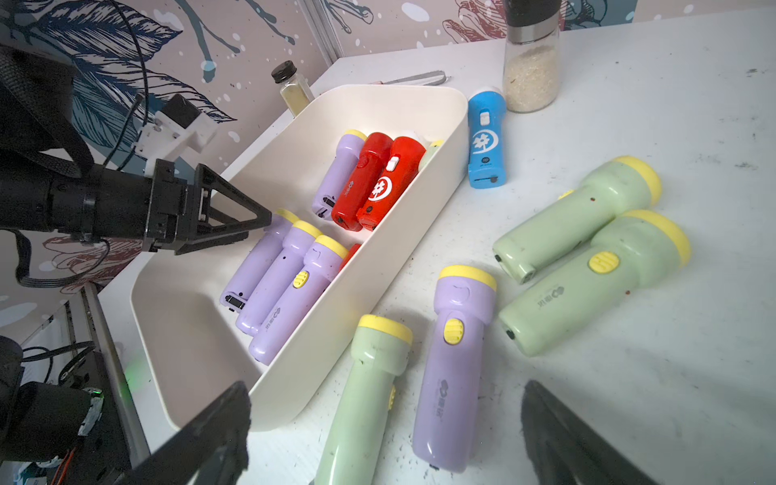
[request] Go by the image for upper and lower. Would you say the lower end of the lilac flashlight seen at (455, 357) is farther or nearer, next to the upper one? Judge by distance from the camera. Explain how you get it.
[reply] Ends: lower (438, 468); upper (470, 266)
Axis, upper to lower (right, down, forward): [-0.29, 0.85, -0.44]
Result: nearer
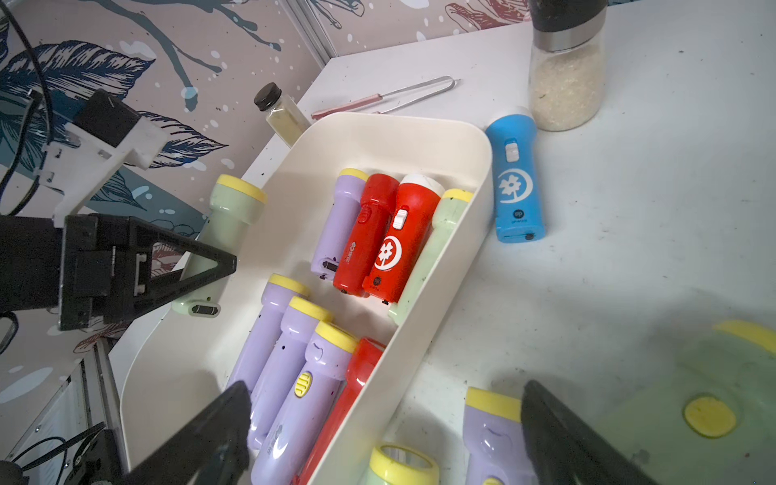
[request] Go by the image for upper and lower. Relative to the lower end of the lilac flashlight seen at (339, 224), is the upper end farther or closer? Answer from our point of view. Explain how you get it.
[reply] Ends: upper (356, 169); lower (321, 279)
Axis, lower to upper (right, down, forward): [0.24, -0.91, 0.33]
Result: farther
